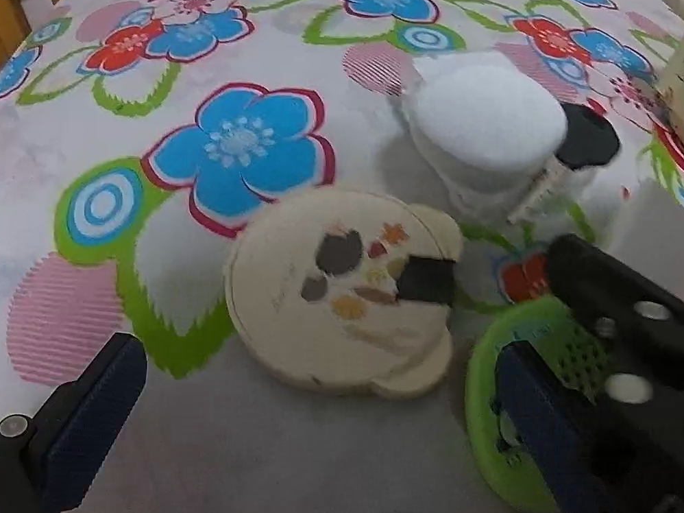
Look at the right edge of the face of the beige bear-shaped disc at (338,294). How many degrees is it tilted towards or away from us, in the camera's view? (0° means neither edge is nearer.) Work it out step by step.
Normal (right, down, forward): x=0.00, y=-0.54, z=-0.84
Result: 0°
